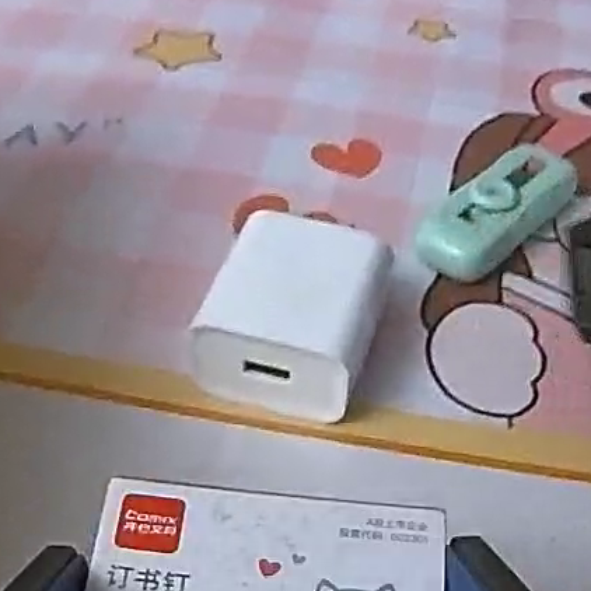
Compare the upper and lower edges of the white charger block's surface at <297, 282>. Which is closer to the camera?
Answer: Lower
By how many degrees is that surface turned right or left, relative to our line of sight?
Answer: 0 deg
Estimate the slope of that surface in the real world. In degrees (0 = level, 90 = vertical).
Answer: 3 deg
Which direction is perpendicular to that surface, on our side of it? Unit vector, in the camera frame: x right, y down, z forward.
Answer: (0.00, -0.73, -0.68)
